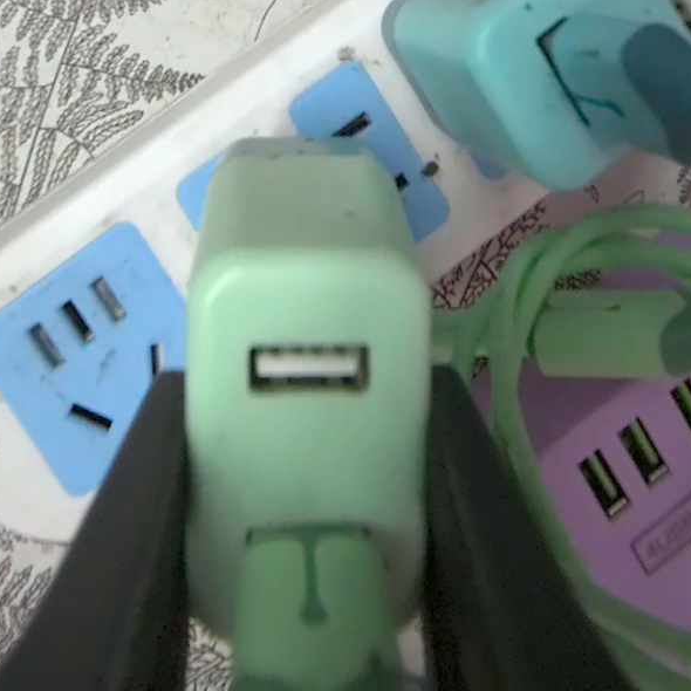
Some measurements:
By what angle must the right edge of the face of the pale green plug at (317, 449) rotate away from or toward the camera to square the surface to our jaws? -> Turn it 4 degrees toward the camera
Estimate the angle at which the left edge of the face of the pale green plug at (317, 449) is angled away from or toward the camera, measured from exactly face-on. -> 6 degrees toward the camera
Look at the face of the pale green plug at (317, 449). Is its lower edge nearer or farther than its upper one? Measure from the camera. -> Farther
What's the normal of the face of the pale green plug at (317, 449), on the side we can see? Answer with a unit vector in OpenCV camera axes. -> (0.12, 0.40, -0.91)
